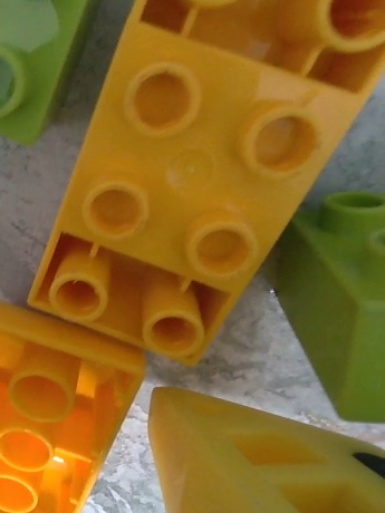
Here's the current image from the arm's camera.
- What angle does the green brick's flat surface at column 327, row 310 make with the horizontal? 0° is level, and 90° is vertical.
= 89°
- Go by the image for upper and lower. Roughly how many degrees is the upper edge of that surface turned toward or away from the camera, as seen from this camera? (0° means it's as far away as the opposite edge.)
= 2° toward
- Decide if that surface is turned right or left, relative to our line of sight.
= Left
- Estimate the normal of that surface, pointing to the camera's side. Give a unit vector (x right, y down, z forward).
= [-0.99, 0.00, -0.13]
